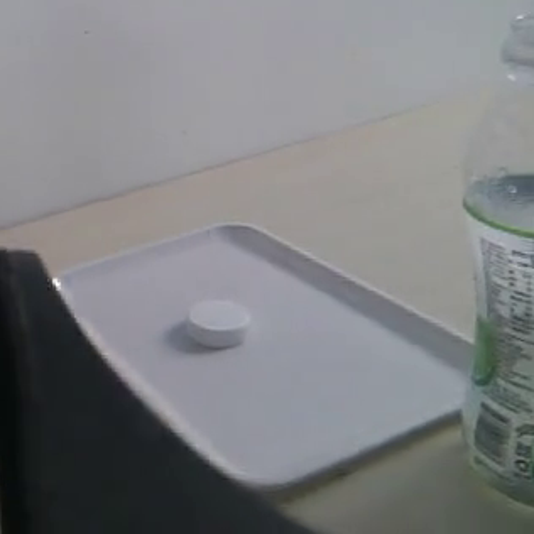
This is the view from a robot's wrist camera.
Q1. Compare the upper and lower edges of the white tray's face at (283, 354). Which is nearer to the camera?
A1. The lower edge.

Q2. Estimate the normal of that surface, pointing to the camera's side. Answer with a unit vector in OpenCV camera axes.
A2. x=-0.01, y=-0.89, z=-0.46

